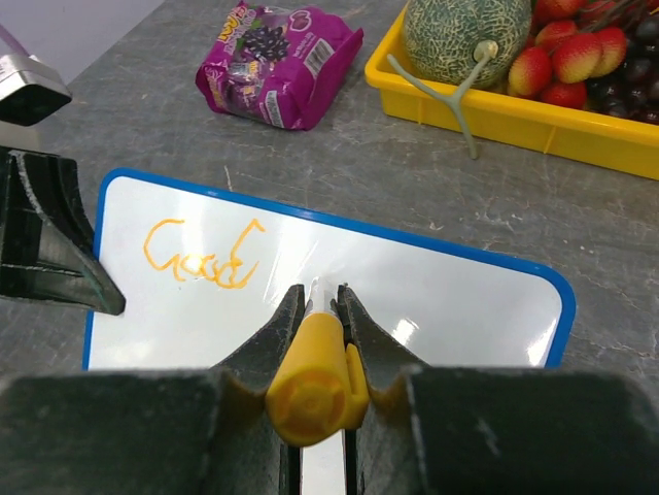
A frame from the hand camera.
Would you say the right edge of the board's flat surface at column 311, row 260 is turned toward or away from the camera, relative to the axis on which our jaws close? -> Toward
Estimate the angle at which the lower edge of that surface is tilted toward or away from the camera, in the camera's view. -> Away by 6 deg
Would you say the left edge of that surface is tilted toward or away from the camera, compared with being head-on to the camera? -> Away
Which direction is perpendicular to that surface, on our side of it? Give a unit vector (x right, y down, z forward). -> x=-0.33, y=0.07, z=-0.94
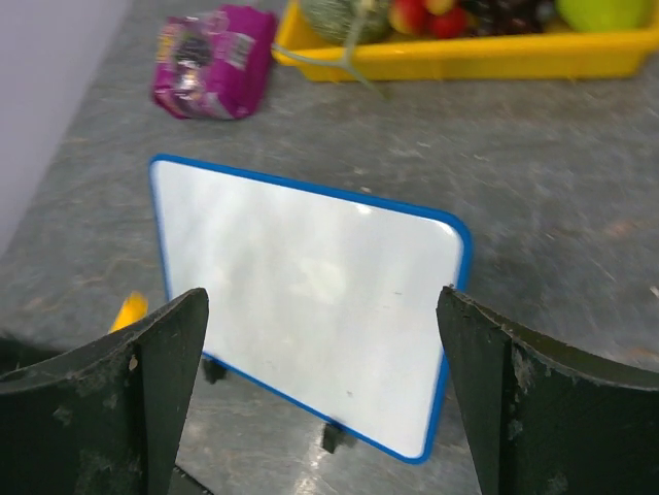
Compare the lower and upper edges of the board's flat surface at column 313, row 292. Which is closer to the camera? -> Upper
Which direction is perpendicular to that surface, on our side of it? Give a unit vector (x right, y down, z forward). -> x=-0.53, y=0.33, z=-0.78
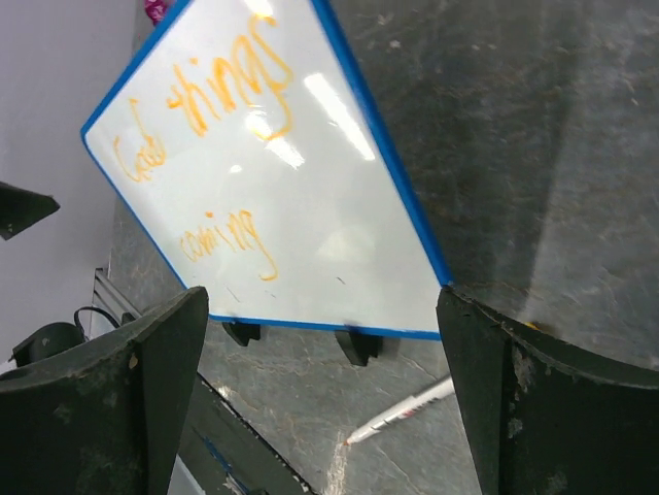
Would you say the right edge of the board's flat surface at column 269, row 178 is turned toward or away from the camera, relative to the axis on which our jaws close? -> Toward
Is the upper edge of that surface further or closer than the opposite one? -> Closer
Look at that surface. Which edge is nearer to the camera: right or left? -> Right
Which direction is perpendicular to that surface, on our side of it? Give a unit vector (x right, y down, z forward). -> x=-0.57, y=0.55, z=-0.60
